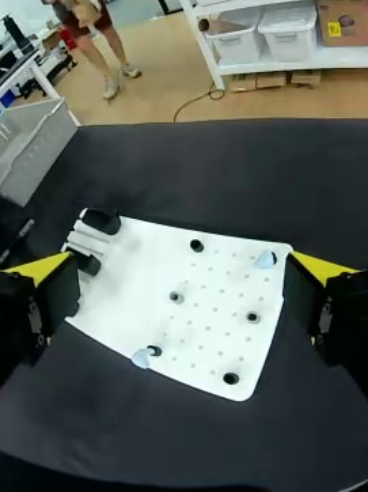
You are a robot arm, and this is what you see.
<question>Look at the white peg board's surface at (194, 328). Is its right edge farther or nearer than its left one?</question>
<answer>Nearer.</answer>
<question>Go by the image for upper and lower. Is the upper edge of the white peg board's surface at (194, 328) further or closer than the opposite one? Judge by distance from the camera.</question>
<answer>Further.</answer>
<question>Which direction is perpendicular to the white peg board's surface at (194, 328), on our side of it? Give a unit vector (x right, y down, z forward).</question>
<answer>(-0.38, -0.41, -0.83)</answer>
